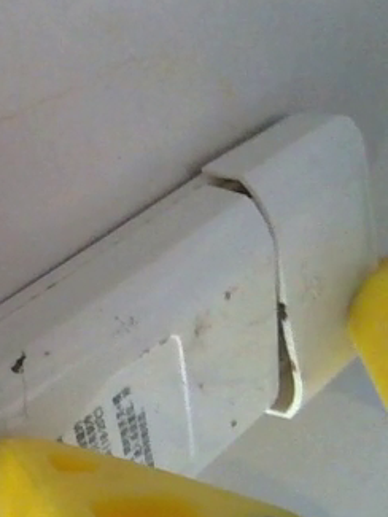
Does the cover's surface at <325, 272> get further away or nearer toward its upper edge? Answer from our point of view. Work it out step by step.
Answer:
Normal (right, down, forward): [0.81, 0.24, -0.53]
Result: nearer
